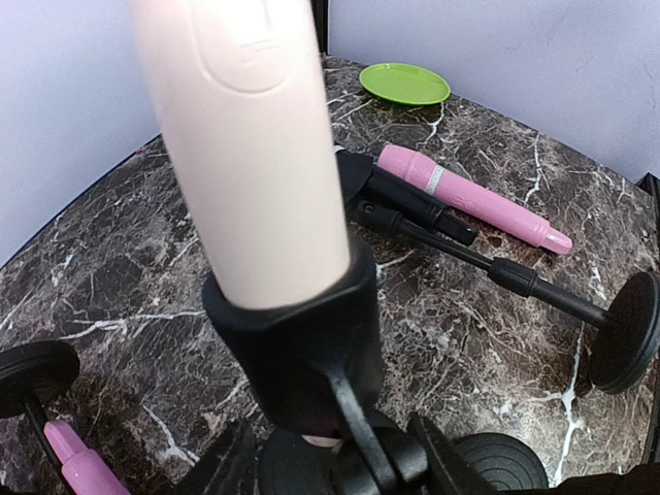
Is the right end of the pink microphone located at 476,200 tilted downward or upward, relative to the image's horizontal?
Downward.
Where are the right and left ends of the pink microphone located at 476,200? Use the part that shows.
569,252 and 380,154
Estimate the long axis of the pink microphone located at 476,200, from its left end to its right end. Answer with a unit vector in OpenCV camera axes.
(0.87, 0.45, -0.21)
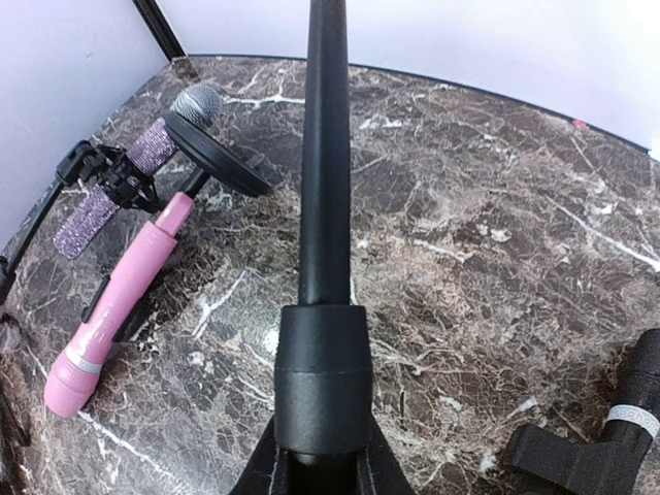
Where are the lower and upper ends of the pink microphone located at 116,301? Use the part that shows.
54,413 and 188,196
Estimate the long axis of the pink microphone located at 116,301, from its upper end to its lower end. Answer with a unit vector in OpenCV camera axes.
(-0.55, 0.81, -0.20)
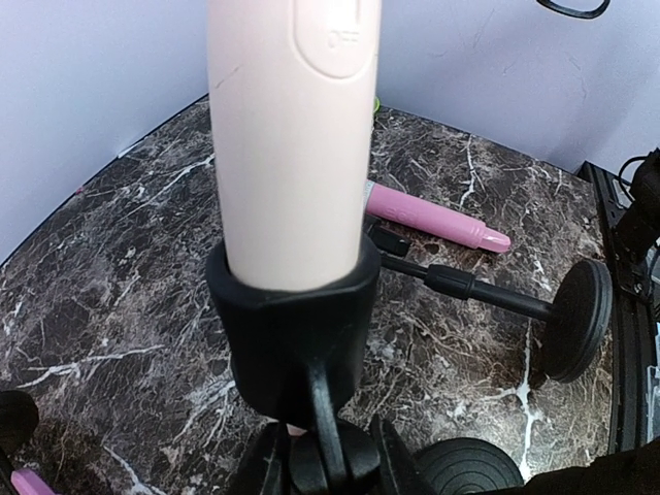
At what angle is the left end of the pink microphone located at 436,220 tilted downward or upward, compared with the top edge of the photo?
19 degrees upward.
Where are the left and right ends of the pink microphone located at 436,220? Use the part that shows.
362,195 and 509,247
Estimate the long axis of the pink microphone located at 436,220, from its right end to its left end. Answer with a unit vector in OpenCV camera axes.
(-0.93, -0.32, 0.16)
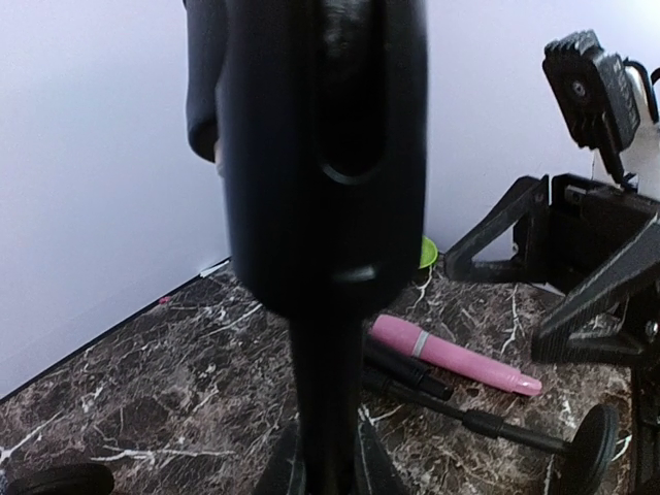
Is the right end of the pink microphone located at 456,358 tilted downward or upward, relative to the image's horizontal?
Downward.
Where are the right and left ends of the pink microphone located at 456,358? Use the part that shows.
540,392 and 374,323
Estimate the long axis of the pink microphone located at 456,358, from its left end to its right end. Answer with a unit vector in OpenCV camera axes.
(0.86, 0.33, -0.38)
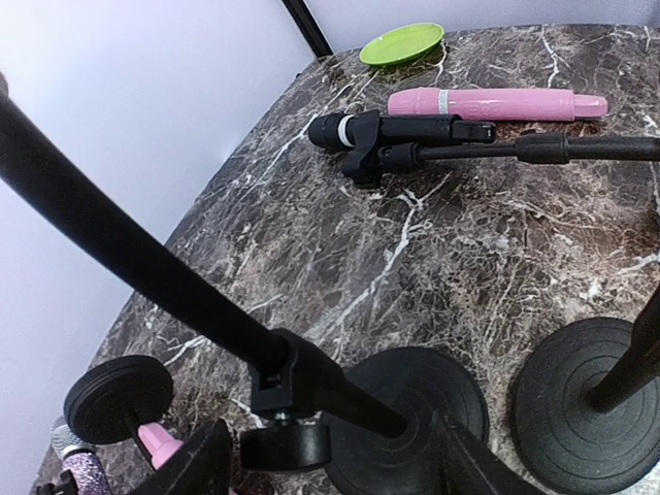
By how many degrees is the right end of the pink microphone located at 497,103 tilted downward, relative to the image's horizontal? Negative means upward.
2
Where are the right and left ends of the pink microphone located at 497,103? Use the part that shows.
606,111 and 387,104
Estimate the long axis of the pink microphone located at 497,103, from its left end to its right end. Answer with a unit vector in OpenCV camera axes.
(0.85, 0.12, -0.51)
